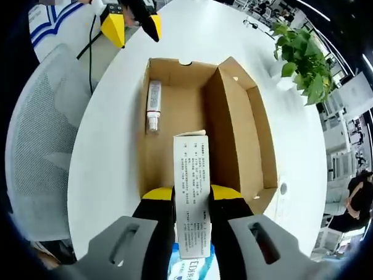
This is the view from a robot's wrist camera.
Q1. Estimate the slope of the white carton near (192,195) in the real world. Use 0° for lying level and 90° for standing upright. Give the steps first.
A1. Ends: upper (190,130); lower (195,258)
Axis, lower to upper (right, down, forward): (-0.02, -0.98, 0.20)
Up: (0.22, -0.25, -0.94)
Result: 3°

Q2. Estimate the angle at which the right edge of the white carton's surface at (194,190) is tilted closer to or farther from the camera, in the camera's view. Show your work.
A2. Normal (right, down, forward): (0.03, -0.20, -0.98)
Result: farther by 5°

